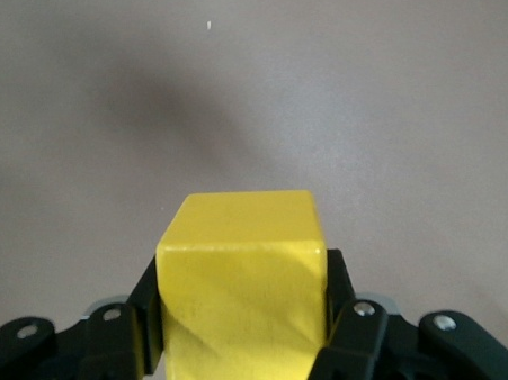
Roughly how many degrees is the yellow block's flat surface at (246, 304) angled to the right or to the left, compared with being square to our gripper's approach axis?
1° left.
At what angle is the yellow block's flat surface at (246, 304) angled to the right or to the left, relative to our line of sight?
5° left.
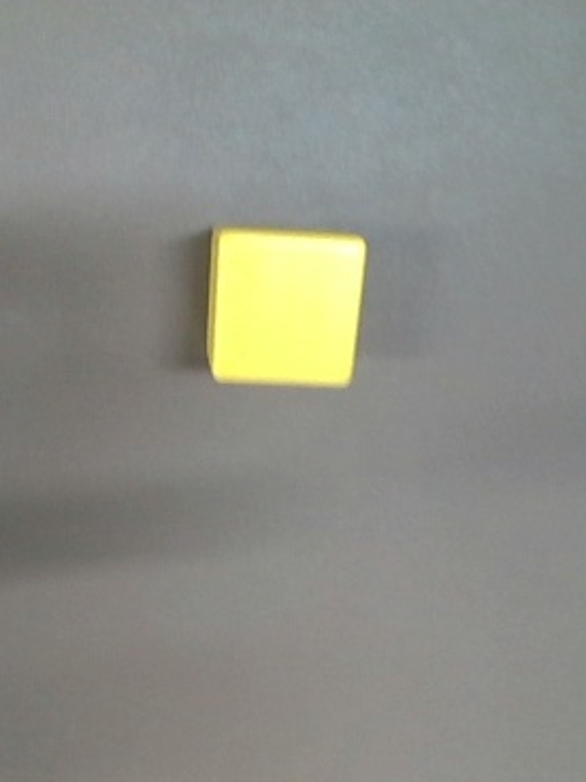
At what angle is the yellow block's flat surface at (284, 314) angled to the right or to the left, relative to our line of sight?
6° right.
